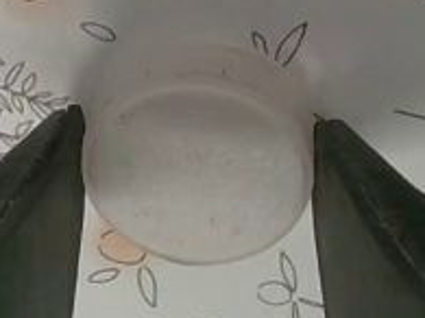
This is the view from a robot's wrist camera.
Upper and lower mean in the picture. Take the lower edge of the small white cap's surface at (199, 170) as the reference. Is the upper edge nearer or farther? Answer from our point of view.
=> nearer
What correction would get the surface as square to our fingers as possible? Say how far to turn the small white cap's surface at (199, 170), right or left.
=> turn it 2 degrees right
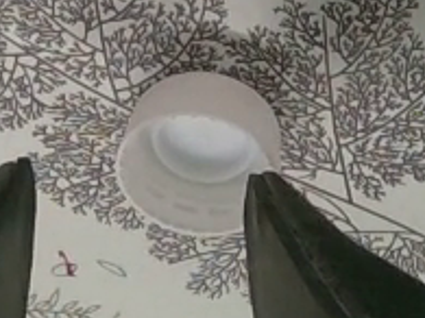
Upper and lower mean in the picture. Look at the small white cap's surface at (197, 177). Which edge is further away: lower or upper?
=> lower
